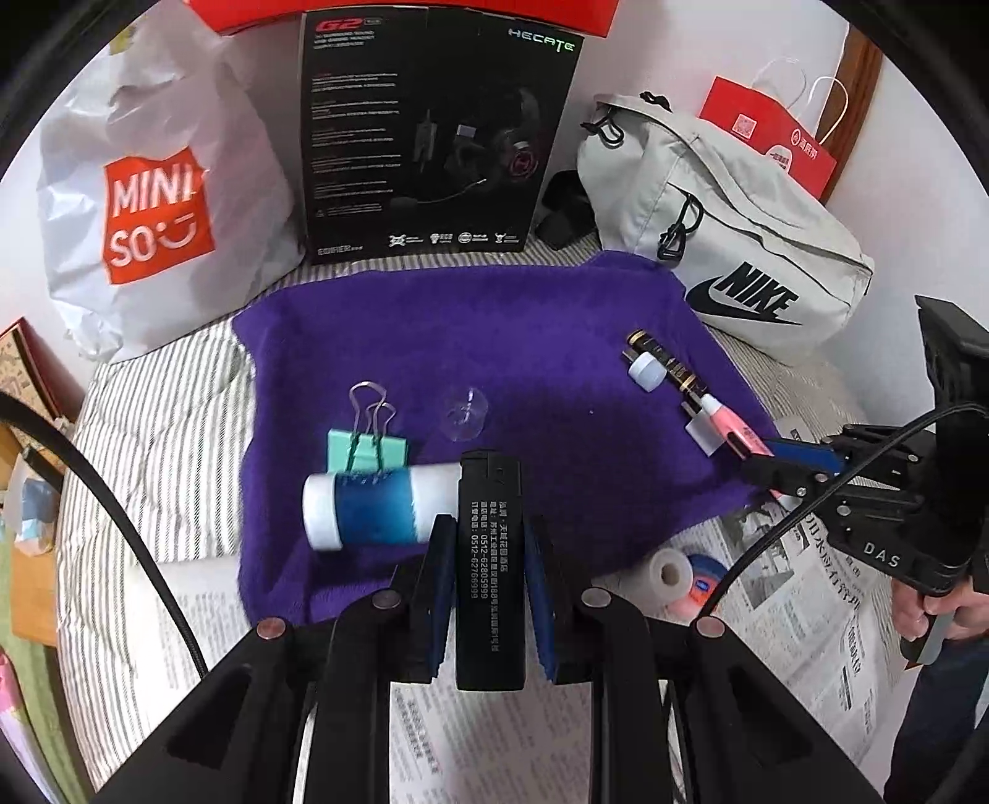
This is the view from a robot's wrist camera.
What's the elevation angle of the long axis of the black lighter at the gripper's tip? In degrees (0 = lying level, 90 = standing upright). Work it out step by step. Ends: upper (492, 450); lower (489, 691)
Axis, lower to upper (right, down, forward): [0.00, -0.86, 0.52]
Up: [0.15, -0.59, -0.80]
Result: 5 deg
